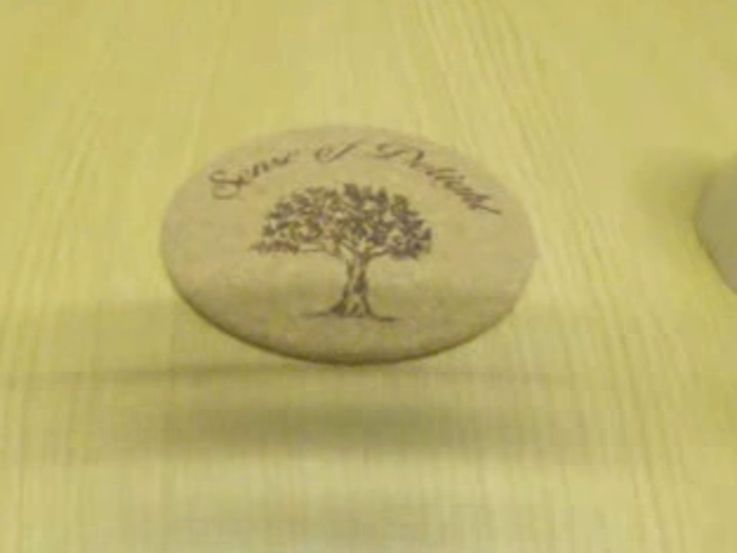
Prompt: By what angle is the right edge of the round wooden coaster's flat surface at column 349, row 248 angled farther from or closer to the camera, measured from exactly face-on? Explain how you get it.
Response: Normal (right, down, forward): (0.10, -0.65, -0.76)
Result: farther from the camera by 6 degrees

